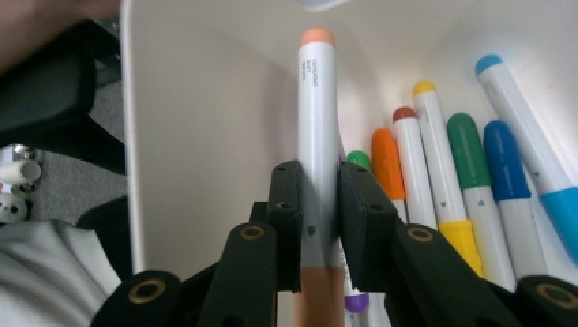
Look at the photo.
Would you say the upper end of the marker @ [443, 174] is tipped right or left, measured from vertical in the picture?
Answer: left
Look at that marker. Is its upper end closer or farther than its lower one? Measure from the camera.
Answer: farther
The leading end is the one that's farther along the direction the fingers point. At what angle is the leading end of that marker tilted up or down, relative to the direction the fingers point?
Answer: up by 56°
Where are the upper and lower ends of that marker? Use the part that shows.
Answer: [421, 82] and [468, 275]
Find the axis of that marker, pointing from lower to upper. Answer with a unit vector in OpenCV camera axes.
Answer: [-0.09, -0.96, 0.27]
